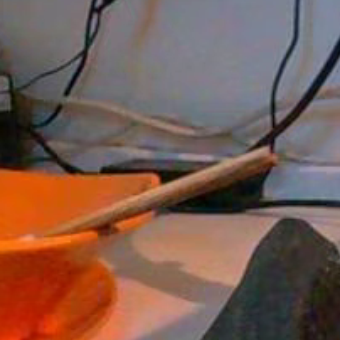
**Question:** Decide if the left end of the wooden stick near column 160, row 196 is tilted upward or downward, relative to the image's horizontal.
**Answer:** Down

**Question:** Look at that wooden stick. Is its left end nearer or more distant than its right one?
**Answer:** More distant

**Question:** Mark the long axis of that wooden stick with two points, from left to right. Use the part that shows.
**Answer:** column 35, row 242 and column 275, row 154

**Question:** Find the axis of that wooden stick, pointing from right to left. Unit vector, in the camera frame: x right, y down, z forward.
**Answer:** [-0.76, 0.30, 0.58]

